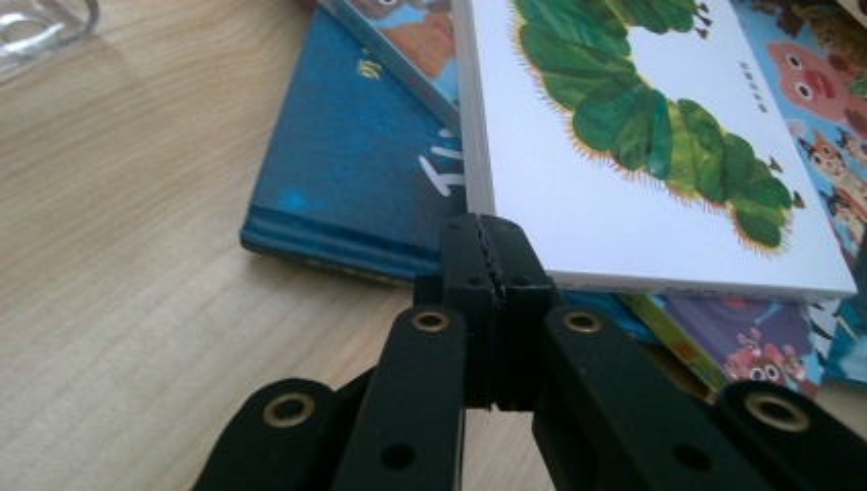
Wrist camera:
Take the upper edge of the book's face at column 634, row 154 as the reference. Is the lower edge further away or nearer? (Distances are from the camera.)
nearer
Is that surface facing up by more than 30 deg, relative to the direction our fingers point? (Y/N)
Y
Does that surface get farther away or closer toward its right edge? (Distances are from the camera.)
farther away
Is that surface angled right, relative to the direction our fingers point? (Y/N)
Y
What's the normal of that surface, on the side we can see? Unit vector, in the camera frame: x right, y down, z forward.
x=0.28, y=-0.35, z=-0.89
